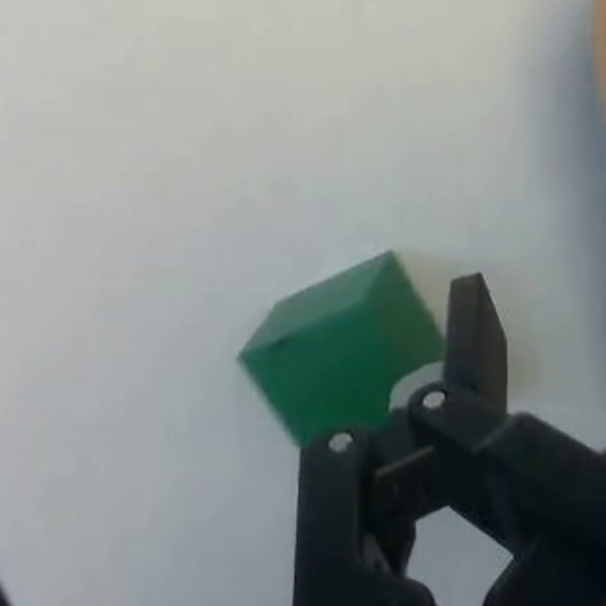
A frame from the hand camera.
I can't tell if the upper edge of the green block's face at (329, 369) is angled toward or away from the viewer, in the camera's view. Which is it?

toward

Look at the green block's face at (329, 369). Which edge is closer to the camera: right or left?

right

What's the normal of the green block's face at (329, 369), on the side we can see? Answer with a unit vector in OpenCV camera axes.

[-0.27, 0.38, -0.89]

